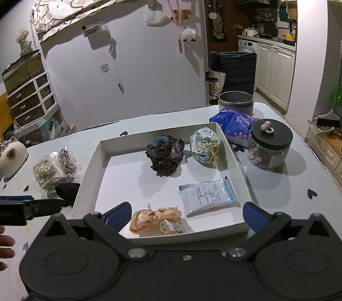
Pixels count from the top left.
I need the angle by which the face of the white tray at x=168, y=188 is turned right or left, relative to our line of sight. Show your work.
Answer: Normal (right, down, forward): (-0.16, -0.75, -0.64)
Result: 13° left
